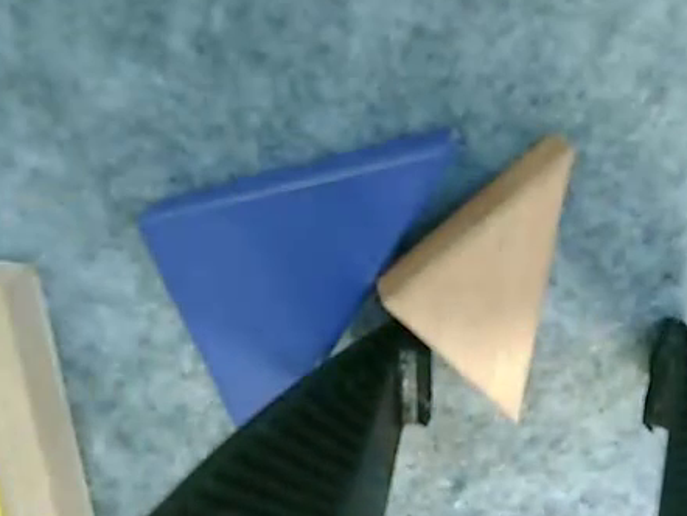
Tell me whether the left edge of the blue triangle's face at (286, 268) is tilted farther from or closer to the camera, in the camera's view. farther
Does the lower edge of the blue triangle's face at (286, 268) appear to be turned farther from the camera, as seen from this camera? yes
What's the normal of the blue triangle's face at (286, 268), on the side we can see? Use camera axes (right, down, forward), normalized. x=-0.19, y=0.44, z=-0.88
